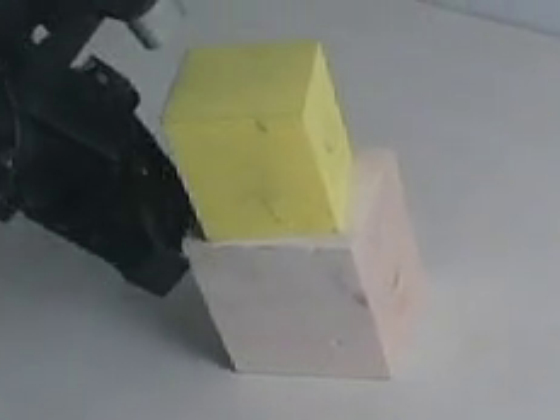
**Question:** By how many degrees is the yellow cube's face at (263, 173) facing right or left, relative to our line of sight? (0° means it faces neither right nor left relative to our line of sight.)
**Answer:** 16 degrees left

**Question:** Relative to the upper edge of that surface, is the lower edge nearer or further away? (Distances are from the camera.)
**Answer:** further away

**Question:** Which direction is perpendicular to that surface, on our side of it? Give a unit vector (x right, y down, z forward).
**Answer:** x=-0.21, y=0.60, z=-0.77

